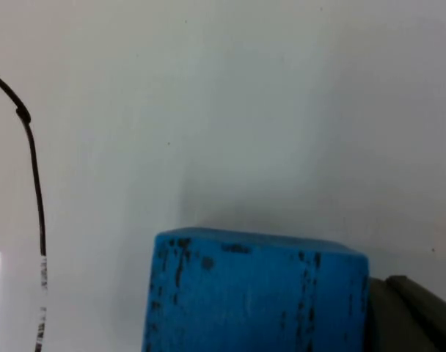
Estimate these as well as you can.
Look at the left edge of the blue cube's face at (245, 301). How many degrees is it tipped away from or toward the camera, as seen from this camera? 5° away from the camera
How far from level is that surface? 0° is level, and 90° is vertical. 7°
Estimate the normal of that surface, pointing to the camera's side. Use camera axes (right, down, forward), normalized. [-0.13, -0.22, -0.97]
